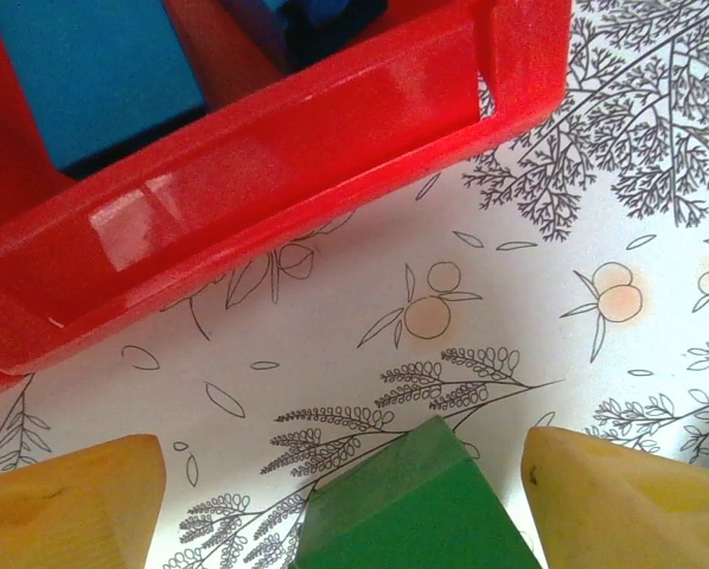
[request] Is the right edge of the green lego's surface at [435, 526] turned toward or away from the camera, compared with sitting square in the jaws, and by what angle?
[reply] Toward by 7 degrees.
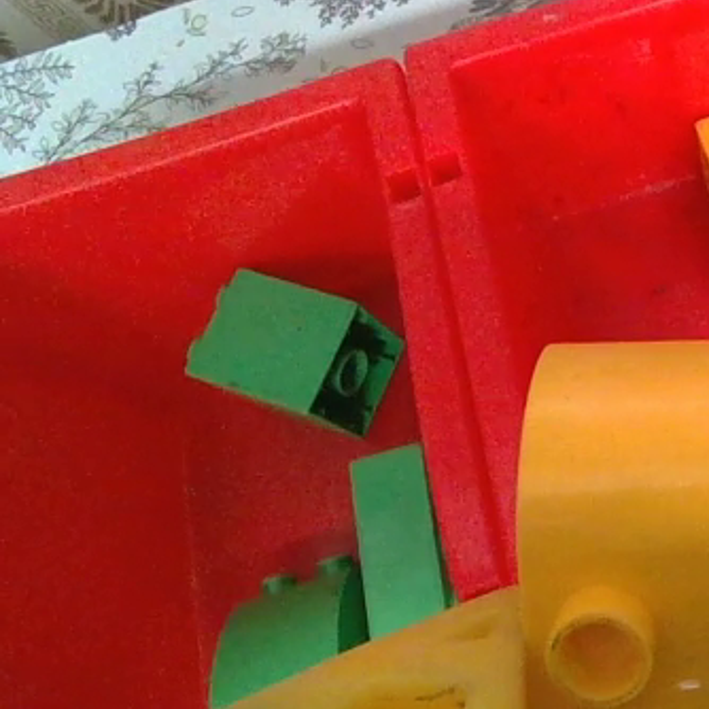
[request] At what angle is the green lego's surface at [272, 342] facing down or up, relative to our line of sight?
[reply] Up by 19 degrees.
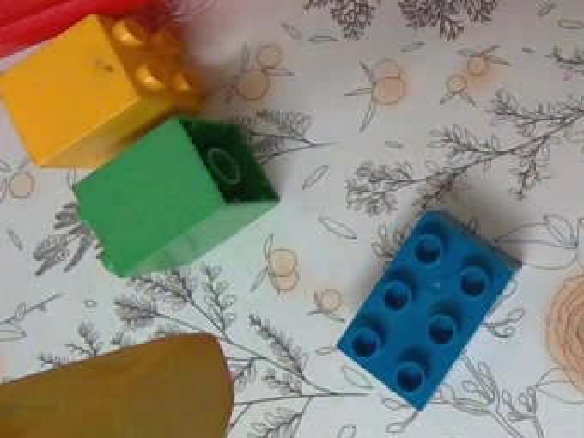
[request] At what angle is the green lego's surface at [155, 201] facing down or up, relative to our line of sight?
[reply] Down by 1 degree.
